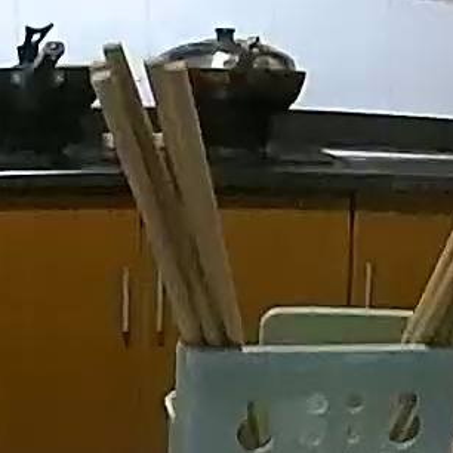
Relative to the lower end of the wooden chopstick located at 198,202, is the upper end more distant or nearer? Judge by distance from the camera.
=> Nearer
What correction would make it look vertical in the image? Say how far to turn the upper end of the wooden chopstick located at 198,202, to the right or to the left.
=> Turn it 14° right
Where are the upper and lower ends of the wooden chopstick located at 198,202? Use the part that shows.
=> 162,60 and 232,345
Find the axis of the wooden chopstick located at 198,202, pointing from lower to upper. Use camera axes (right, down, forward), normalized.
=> x=-0.19, y=-0.85, z=-0.49
